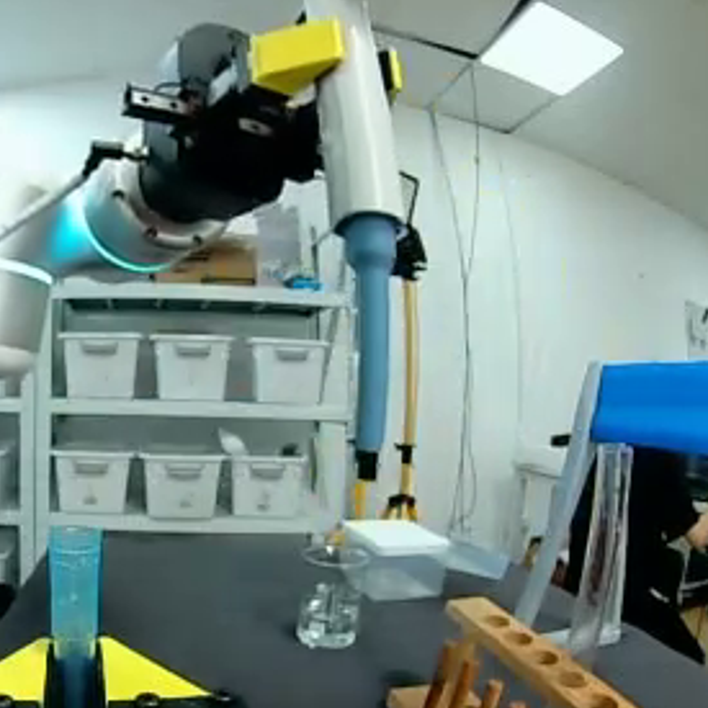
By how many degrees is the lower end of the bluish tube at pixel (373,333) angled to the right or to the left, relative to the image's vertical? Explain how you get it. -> Ends: lower (368,452); upper (368,214)
Result: 0°
